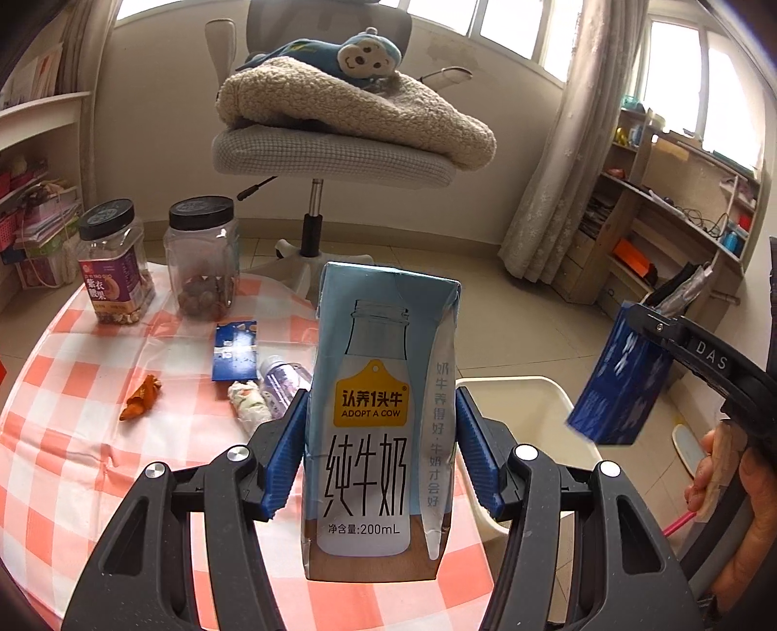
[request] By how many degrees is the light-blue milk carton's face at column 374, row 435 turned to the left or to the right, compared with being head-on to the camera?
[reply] right by 12°
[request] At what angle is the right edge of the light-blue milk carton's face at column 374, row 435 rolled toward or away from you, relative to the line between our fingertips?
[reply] away by 13°
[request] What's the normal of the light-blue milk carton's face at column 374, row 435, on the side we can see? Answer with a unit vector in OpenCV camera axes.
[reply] [0.25, -0.24, -0.94]
